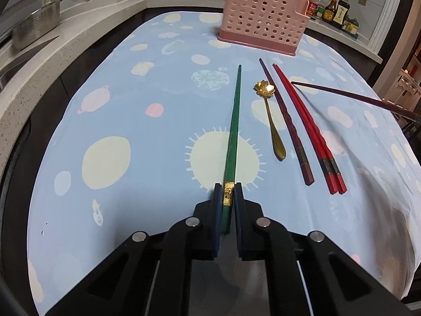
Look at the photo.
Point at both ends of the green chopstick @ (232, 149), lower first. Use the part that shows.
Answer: (223, 234) and (239, 65)
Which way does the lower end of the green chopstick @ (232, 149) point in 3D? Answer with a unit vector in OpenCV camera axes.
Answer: (-0.15, 0.82, -0.55)
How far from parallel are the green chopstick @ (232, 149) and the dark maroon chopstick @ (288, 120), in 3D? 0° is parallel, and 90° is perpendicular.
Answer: 9°
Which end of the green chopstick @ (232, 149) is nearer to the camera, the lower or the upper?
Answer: lower
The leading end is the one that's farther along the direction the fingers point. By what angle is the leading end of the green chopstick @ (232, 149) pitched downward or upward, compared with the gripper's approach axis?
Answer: up by 35°
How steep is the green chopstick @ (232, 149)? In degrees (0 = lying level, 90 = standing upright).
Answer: 1°
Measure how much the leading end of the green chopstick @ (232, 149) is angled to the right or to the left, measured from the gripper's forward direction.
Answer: right by 7°
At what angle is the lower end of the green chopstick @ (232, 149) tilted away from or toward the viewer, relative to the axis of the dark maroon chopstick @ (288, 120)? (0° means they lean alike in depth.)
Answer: toward by 2°
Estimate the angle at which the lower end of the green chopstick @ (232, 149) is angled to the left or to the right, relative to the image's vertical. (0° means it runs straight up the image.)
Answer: left by 5°
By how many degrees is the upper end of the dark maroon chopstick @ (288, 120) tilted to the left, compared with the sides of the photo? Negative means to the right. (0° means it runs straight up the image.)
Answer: 22
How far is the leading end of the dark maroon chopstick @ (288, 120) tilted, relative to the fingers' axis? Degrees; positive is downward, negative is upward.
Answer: -37
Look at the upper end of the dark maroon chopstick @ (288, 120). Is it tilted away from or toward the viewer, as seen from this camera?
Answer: away
